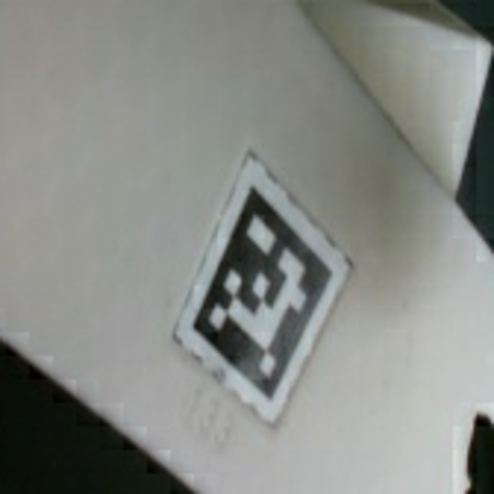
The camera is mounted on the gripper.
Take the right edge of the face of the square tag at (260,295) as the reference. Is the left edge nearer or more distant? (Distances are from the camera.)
Nearer
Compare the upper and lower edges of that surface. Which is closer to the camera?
Upper
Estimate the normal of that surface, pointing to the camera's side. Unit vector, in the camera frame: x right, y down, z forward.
(0.17, 0.45, -0.88)
